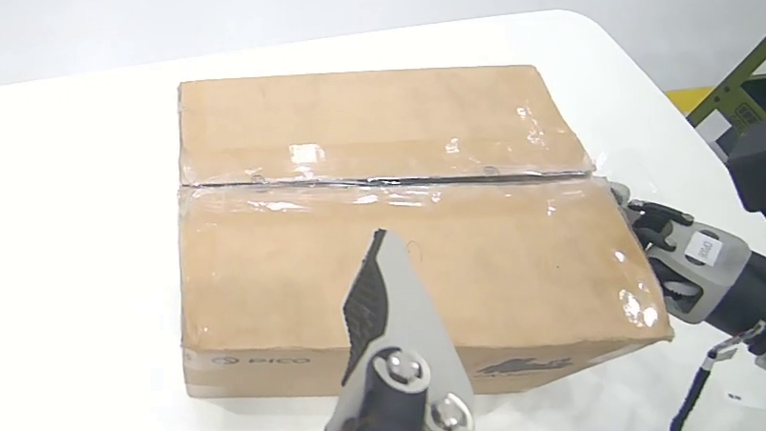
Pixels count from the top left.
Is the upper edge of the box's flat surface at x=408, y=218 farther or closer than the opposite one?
farther

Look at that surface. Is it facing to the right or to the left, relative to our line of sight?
to the right

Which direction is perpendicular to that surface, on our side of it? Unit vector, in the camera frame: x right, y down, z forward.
x=0.30, y=-0.50, z=-0.81

